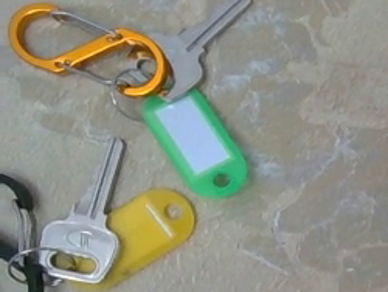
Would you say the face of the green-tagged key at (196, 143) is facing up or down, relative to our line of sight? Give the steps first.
Normal (right, down, forward): (-0.25, -0.43, -0.87)
Result: up

